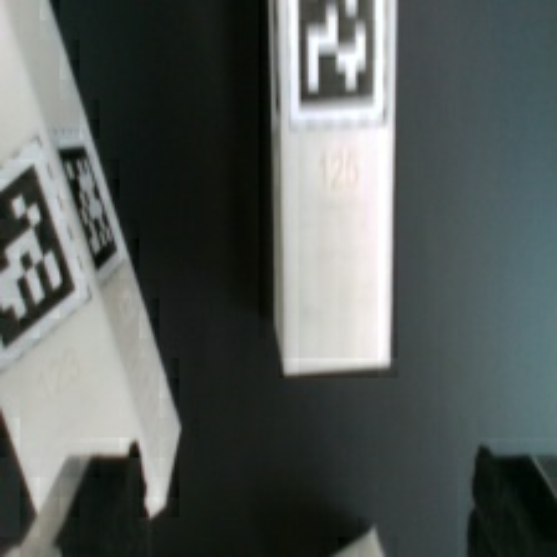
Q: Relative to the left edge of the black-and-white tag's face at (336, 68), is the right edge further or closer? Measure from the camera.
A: Further
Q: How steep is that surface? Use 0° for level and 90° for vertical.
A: 2 deg
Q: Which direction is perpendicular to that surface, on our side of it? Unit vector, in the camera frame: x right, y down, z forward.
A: (0.08, 0.23, -0.97)
